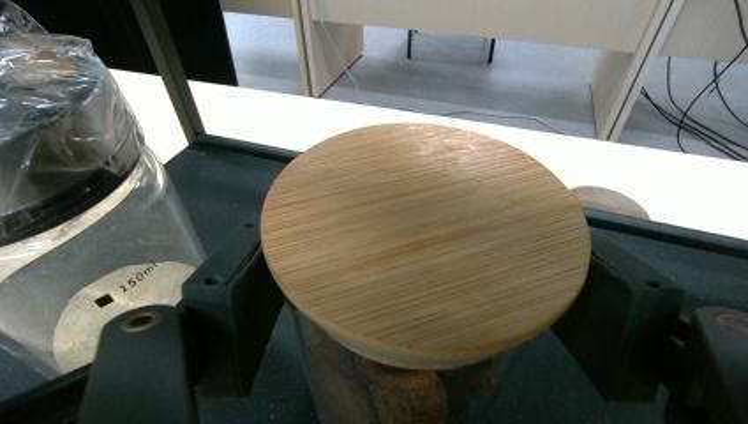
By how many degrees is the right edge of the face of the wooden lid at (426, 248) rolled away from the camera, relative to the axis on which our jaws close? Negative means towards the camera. 1
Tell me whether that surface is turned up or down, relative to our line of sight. up
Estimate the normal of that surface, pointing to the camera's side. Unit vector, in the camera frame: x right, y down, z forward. x=0.02, y=-0.68, z=-0.74
